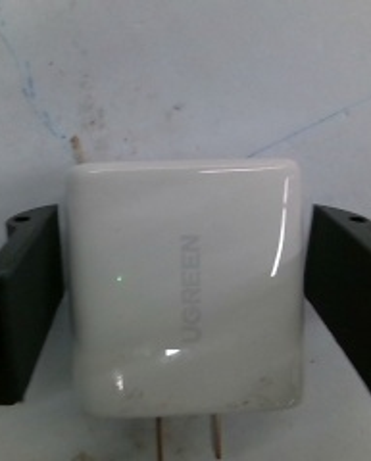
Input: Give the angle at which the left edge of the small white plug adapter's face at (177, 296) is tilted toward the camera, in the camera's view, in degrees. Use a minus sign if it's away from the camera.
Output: 5
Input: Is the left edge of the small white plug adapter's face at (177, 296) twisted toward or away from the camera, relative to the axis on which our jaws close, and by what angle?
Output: toward by 1°
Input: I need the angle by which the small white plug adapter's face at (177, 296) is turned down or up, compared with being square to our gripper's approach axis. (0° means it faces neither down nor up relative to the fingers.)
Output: up by 17°
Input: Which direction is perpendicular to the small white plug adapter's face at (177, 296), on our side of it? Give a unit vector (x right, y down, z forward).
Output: (0.10, 0.01, -1.00)
